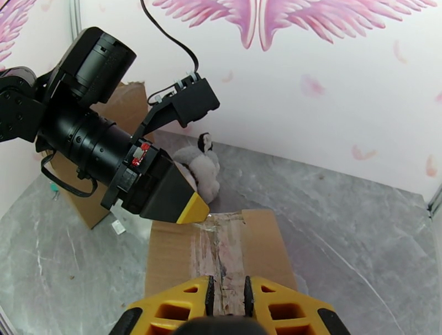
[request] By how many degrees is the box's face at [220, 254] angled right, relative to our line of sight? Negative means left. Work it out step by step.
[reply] Normal (right, down, forward): [-0.01, -0.78, -0.63]
Result: -1
